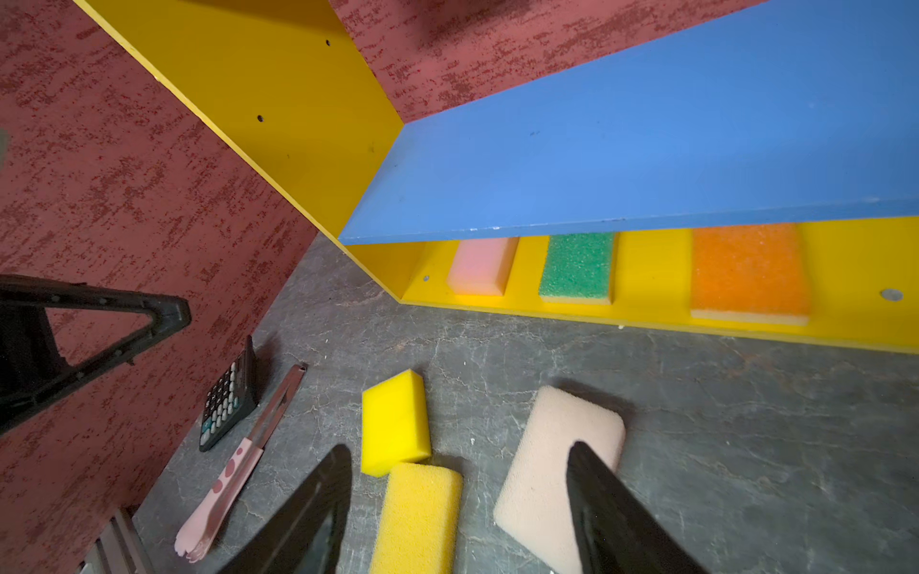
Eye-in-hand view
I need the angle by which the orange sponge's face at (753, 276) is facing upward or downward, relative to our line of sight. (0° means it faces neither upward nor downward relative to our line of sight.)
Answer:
Upward by 32°.
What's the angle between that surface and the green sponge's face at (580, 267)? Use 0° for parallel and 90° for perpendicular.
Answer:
2°.
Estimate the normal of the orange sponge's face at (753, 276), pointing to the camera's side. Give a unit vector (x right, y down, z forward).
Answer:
[-0.50, -0.50, -0.71]
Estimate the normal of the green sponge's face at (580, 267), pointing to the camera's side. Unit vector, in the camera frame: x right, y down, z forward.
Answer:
[-0.46, -0.52, -0.71]
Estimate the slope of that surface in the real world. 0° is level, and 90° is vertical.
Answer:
1°.
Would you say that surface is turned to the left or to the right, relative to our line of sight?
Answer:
To the left.
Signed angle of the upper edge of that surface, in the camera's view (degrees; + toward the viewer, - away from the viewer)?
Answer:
-35
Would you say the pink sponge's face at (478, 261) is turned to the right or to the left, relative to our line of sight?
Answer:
To the left.
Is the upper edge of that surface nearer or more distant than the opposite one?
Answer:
More distant.
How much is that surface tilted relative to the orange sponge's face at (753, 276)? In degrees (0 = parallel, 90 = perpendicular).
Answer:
3°.
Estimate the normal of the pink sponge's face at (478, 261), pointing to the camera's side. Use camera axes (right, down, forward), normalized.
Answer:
[-0.44, -0.53, -0.72]
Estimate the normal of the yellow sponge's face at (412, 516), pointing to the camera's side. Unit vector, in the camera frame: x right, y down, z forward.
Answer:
[-0.40, -0.52, -0.75]
